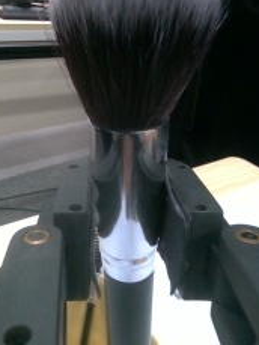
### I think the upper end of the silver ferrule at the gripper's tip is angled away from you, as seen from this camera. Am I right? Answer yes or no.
No.

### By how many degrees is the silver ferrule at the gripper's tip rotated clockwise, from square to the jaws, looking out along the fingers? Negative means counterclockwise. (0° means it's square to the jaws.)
-3

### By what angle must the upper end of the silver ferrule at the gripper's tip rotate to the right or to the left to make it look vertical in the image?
0 deg.

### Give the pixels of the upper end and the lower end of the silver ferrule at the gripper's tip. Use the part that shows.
column 129, row 124 and column 129, row 282

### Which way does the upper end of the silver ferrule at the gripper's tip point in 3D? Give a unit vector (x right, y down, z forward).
[0.00, -0.91, -0.41]

